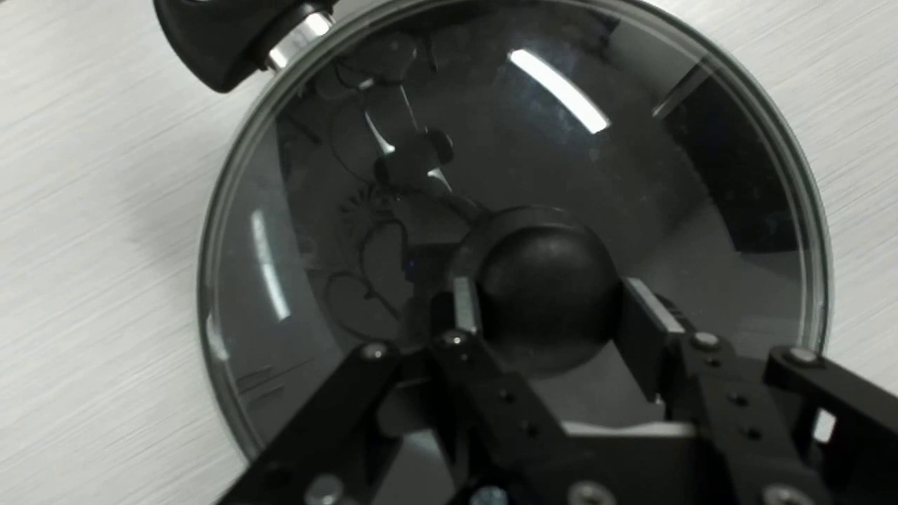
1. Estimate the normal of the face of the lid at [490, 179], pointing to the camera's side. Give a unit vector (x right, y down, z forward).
x=0.03, y=0.03, z=-1.00
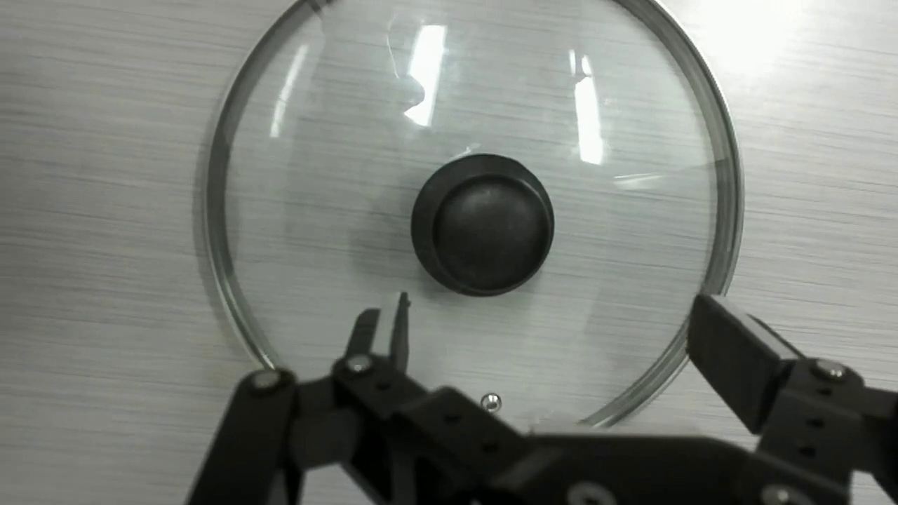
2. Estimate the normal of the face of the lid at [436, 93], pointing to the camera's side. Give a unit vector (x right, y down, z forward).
x=0.05, y=0.16, z=-0.99
